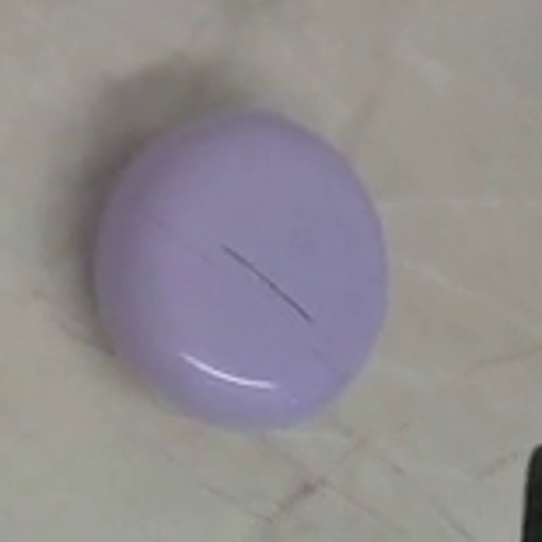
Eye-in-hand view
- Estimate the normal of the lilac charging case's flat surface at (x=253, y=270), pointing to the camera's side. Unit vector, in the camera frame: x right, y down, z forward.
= x=0.49, y=-0.12, z=-0.86
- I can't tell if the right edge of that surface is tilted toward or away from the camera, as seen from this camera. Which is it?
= away
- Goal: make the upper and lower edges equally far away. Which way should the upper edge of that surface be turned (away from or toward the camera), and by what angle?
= turn it toward the camera by 7°
